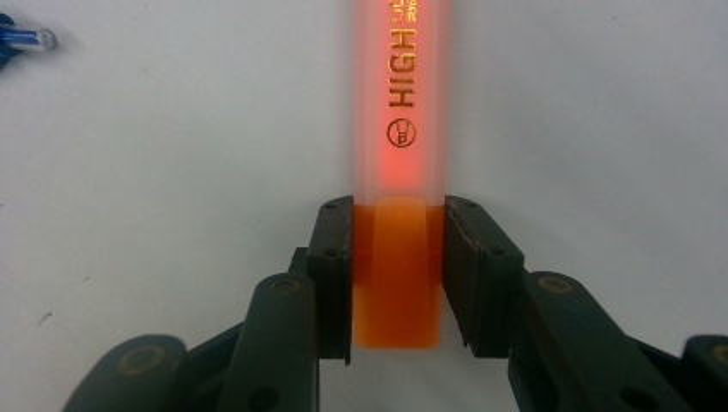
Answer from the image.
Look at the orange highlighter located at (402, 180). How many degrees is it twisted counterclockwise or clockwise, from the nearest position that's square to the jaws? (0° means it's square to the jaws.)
1 degree clockwise
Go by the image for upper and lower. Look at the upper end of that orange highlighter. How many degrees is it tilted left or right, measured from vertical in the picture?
2 degrees right
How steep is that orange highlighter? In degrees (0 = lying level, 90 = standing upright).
1 degree
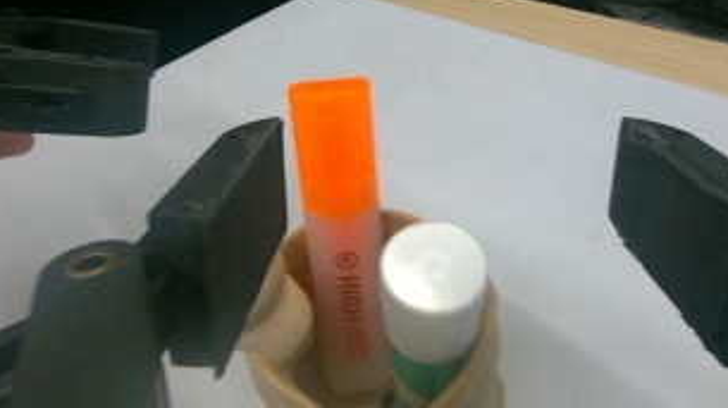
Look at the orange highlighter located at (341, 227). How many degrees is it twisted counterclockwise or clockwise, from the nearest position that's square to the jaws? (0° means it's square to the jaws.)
1 degree counterclockwise
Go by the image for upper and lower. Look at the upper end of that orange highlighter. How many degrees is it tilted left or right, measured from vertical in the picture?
4 degrees left
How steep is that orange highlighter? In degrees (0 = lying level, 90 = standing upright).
73 degrees
